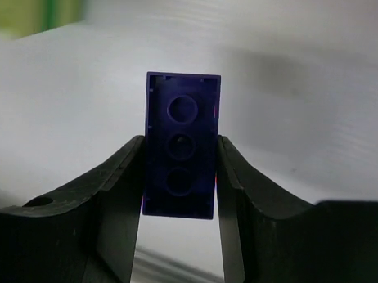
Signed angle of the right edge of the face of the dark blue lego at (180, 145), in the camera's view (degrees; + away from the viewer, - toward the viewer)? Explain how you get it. Normal (right, down, forward): (-0.03, 0.11, -0.99)
Result: -3
